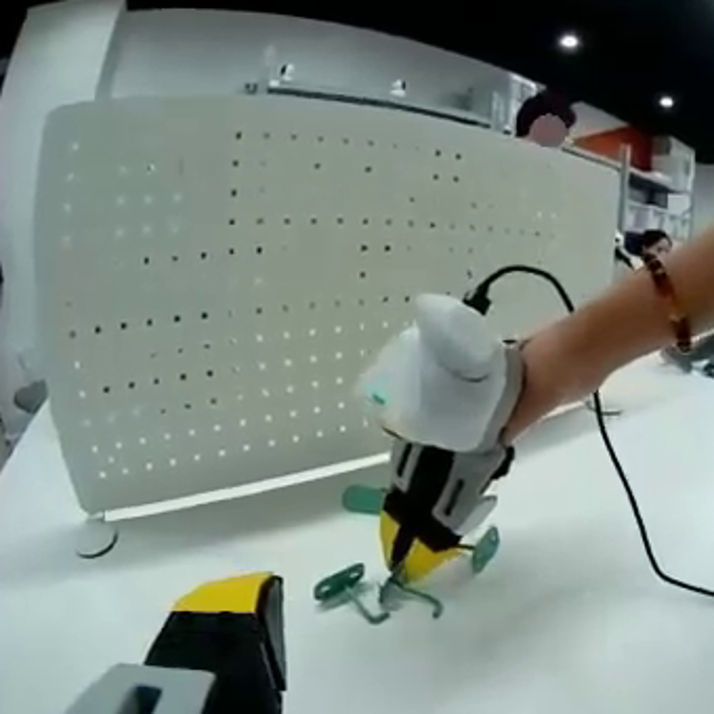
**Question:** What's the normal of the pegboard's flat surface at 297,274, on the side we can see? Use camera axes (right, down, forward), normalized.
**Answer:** (0.38, 0.23, -0.90)

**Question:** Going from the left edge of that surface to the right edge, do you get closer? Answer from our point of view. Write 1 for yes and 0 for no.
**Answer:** 0

